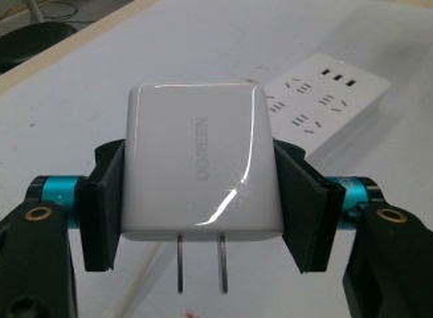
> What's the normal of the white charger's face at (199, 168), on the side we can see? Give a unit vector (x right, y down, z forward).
x=0.13, y=-0.38, z=-0.92
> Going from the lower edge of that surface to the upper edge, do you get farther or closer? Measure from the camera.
farther
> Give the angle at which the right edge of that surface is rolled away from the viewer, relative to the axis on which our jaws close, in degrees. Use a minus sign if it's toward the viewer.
-1
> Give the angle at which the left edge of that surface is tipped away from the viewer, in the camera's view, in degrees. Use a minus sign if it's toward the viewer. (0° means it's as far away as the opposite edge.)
-5
